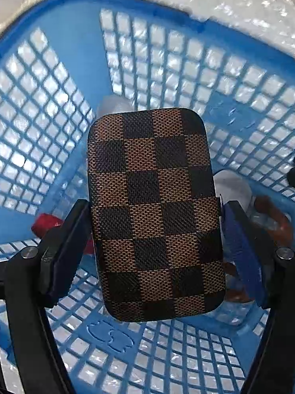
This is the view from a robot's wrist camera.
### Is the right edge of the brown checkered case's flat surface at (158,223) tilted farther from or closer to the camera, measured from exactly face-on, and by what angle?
Closer by 1°

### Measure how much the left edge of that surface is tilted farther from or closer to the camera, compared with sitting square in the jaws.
Farther by 2°

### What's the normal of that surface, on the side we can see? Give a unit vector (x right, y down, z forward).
[-0.07, -0.06, -1.00]

